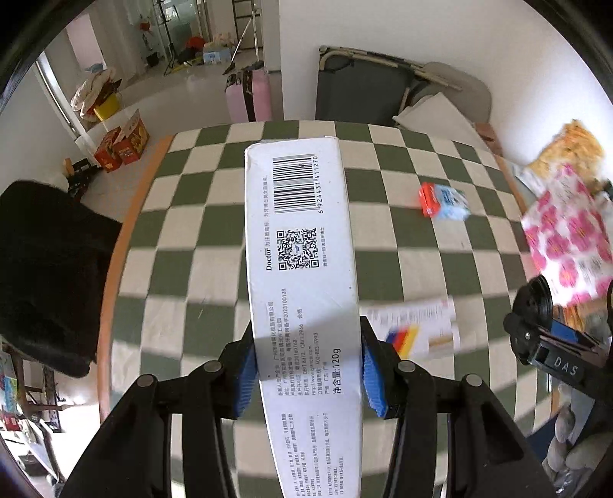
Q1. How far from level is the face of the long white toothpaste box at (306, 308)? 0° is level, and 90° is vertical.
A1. 16°

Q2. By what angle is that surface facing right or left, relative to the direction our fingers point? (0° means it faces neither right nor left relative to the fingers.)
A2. left by 2°

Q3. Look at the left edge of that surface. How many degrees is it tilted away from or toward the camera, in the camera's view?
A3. away by 2°

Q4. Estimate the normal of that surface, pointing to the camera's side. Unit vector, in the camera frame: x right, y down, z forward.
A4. x=-0.03, y=-0.16, z=-0.99

